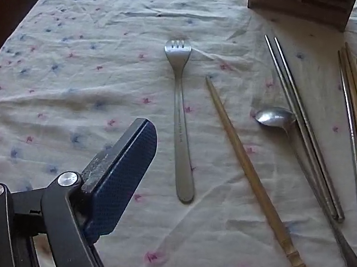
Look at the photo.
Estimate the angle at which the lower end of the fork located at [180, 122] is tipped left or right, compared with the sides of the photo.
Right by 3 degrees
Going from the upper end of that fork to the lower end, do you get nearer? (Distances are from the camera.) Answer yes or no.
Yes
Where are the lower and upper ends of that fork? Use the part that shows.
[186, 204] and [178, 40]
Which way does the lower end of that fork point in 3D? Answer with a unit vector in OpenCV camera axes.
[0.03, 0.85, -0.52]
